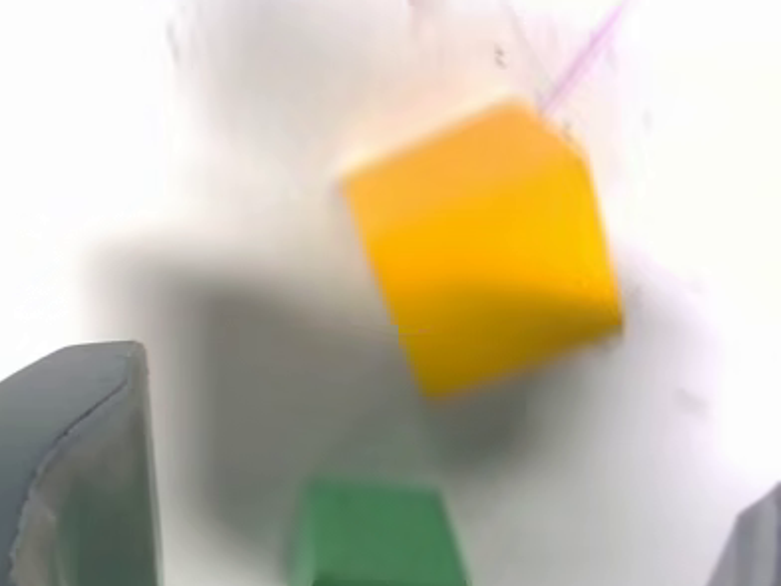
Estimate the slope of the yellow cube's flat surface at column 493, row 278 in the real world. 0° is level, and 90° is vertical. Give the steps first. Normal (right, down, forward): [0.14, 0.29, -0.95]
Up: [0.15, 0.42, -0.89]
Result: 8°
